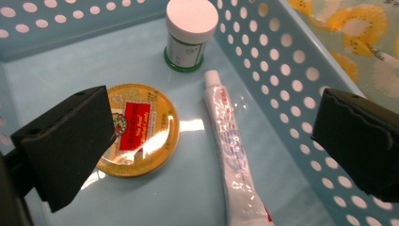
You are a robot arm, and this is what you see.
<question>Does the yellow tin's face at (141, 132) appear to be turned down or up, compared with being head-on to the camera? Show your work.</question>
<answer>Normal (right, down, forward): (0.16, -0.33, -0.93)
Result: up</answer>
